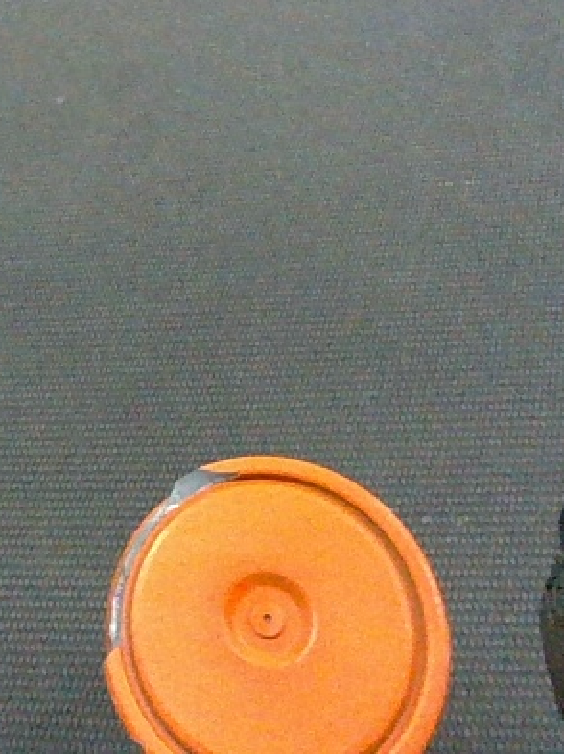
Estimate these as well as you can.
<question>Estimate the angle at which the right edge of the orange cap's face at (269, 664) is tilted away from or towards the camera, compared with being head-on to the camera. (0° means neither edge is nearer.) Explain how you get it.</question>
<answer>Normal (right, down, forward): x=0.06, y=-0.47, z=-0.88
Result: away by 3°</answer>
